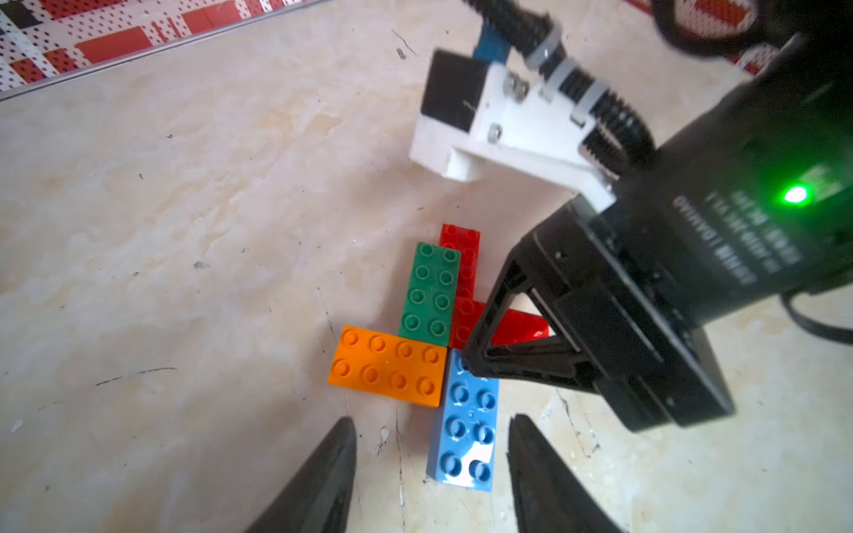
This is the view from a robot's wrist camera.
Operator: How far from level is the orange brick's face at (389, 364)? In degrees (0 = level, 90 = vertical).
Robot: 2 degrees
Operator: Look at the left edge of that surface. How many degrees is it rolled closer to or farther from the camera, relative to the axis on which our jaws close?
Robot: 2 degrees closer
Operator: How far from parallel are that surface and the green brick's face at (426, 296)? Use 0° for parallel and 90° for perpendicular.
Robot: 1 degree
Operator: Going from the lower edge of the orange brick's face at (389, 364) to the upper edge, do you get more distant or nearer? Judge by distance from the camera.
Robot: more distant
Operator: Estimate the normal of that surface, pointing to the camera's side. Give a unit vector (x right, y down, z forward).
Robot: [0.02, -0.44, -0.90]
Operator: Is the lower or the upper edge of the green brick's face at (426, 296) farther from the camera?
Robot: upper
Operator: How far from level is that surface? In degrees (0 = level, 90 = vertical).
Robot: 3 degrees
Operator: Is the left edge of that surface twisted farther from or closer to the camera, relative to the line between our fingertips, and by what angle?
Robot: 1 degree closer
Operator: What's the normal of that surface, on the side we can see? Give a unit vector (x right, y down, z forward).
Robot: [0.01, -0.44, -0.90]
